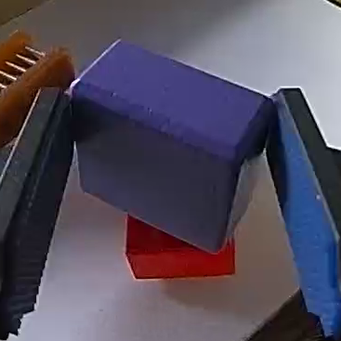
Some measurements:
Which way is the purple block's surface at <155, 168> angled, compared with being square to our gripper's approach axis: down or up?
Down
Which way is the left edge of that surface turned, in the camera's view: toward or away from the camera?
Away
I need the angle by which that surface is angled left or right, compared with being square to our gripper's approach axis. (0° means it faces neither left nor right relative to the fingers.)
Left by 29°
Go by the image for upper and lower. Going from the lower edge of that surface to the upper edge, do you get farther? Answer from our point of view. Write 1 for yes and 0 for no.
0
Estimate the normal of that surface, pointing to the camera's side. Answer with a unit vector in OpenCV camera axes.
[-0.46, 0.70, -0.54]
